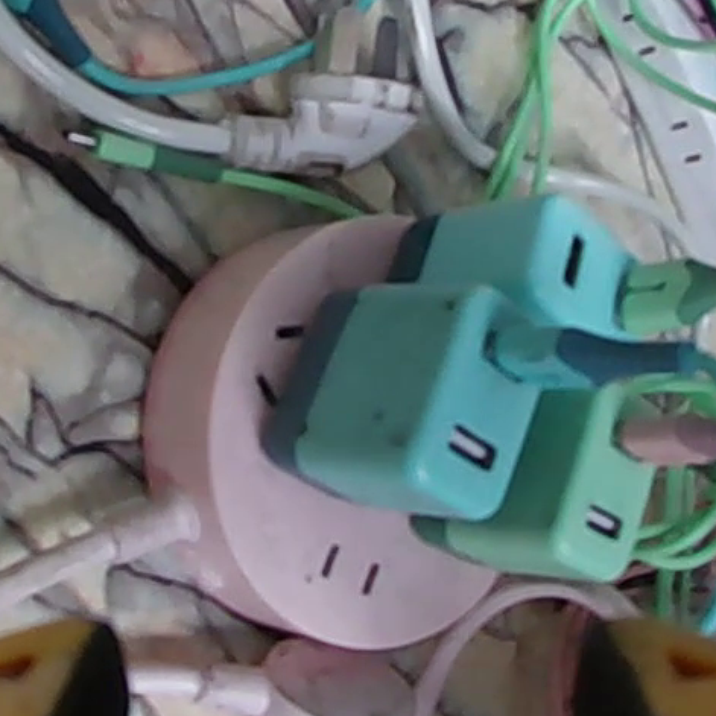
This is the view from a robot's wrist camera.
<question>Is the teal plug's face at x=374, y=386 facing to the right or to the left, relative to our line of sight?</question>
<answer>left</answer>
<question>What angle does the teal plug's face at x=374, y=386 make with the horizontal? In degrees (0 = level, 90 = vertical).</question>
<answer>85°</answer>
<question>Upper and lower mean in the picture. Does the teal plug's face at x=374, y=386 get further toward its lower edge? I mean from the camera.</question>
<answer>no</answer>
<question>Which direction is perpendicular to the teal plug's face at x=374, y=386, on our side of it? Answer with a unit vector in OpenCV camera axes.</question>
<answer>(-0.65, -0.42, -0.63)</answer>
